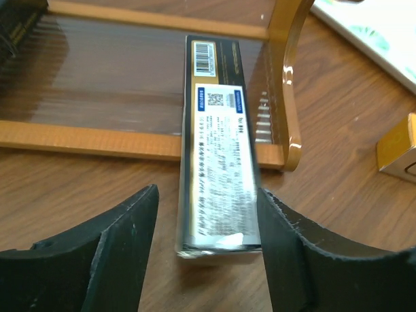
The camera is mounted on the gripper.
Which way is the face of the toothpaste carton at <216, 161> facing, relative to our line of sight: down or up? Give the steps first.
Normal (right, down, forward): x=0.07, y=-0.53, z=-0.85
Result: Up

